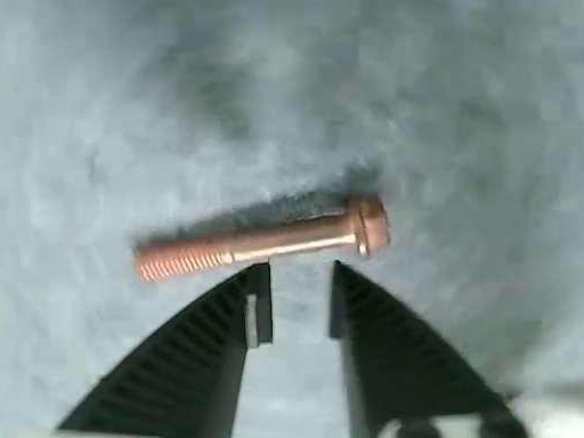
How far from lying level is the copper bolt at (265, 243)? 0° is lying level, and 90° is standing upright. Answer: 3 degrees
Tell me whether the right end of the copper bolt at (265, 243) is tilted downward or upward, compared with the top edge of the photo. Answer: up
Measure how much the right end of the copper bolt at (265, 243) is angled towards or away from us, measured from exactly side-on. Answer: towards by 6 degrees
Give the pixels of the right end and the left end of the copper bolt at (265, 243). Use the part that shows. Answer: (387, 222) and (136, 266)
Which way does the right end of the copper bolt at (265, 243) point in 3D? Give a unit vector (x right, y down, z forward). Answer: (0.98, -0.17, -0.05)
